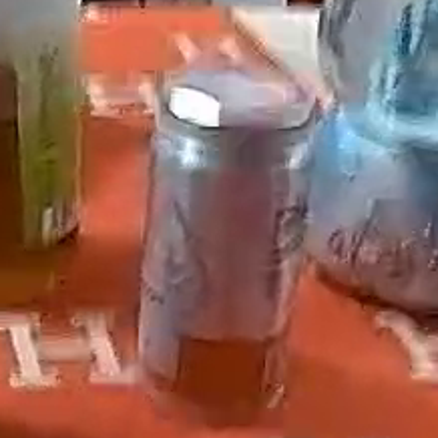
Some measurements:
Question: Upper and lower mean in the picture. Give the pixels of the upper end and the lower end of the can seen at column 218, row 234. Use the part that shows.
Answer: column 235, row 63 and column 200, row 405

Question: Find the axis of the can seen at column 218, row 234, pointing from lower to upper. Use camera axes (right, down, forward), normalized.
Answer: x=0.10, y=-0.93, z=-0.35

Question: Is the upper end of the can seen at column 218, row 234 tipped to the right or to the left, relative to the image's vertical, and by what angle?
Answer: 6° to the right

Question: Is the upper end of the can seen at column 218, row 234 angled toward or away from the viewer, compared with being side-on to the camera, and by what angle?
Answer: 22° toward the viewer

